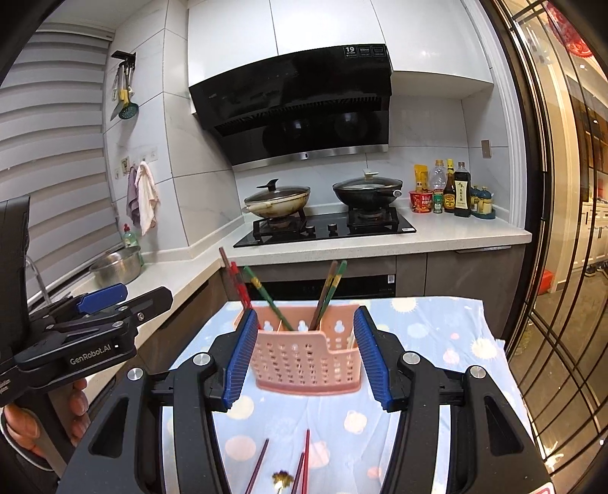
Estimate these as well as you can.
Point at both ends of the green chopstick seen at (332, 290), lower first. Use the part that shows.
(318, 320) and (345, 260)
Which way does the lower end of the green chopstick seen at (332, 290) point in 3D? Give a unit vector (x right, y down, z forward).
x=-0.34, y=0.91, z=0.24
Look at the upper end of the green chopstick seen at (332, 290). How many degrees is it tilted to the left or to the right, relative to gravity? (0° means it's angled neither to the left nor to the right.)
28° to the right.
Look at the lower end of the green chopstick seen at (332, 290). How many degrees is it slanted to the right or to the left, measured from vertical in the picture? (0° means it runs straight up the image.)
24° to the left.
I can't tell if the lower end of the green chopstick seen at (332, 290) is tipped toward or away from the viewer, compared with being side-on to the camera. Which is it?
Away from the viewer.
